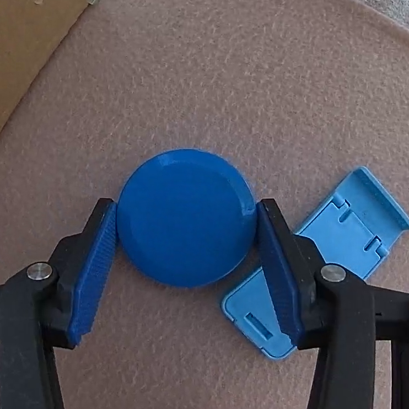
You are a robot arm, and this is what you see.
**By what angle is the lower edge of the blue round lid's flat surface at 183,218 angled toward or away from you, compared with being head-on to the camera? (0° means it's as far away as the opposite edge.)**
away by 6 degrees

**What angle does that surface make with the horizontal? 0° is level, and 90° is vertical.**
9 degrees

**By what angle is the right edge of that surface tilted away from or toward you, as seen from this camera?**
toward by 3 degrees

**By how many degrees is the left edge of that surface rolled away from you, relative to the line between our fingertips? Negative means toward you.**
3

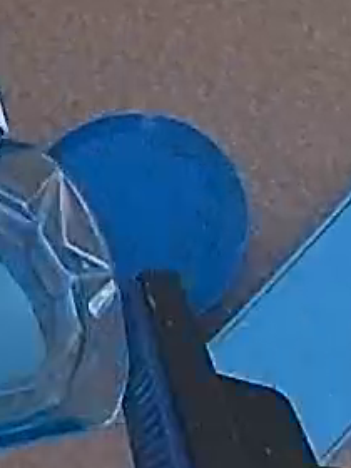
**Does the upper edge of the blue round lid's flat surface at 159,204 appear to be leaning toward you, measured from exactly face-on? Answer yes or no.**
no

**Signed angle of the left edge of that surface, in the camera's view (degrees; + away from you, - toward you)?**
0

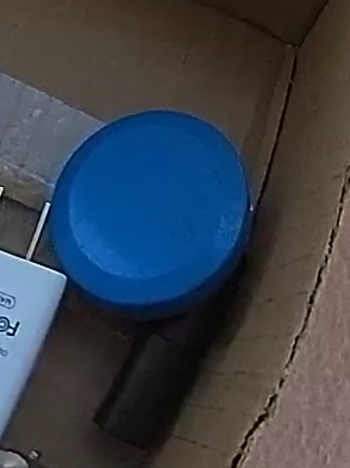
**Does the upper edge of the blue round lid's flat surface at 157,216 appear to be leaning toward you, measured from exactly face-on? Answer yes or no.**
no

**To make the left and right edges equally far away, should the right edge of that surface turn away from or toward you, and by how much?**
turn it away from me by 9 degrees

